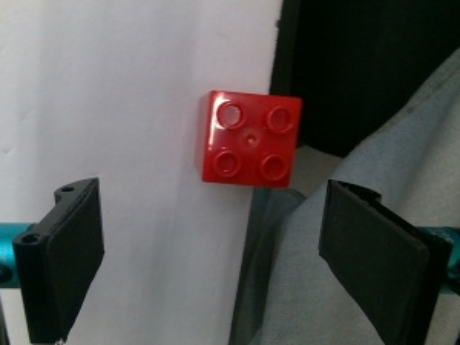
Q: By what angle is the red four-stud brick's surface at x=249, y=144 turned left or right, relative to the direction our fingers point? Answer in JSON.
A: {"direction": "left", "degrees": 1}
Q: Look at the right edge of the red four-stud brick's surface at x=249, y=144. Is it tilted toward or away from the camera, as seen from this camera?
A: away
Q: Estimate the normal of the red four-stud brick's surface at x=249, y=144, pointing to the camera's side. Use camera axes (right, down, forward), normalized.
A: (0.14, 0.11, -0.98)
